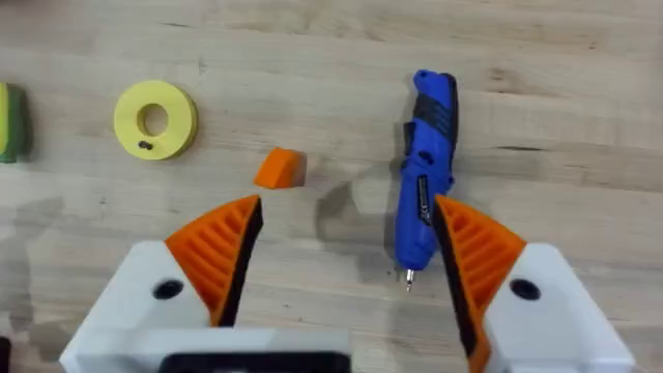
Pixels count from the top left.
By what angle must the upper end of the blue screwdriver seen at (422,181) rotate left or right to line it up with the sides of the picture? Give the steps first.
Ends: upper (440,71); lower (404,289)
Result: Turn it left by 9 degrees

